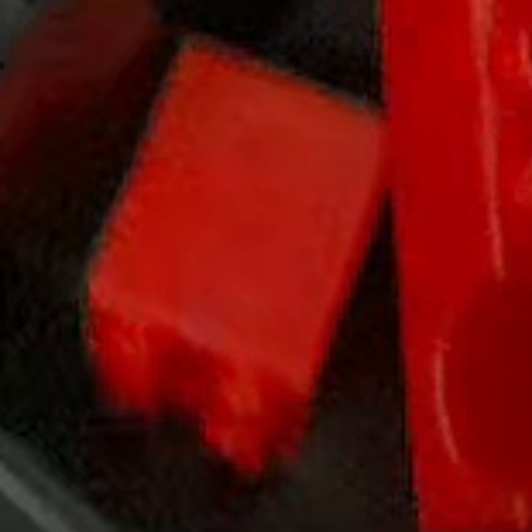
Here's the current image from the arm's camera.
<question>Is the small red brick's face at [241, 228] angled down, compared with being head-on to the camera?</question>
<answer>No.</answer>
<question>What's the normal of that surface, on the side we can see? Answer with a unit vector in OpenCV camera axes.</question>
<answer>[0.06, -0.36, -0.93]</answer>
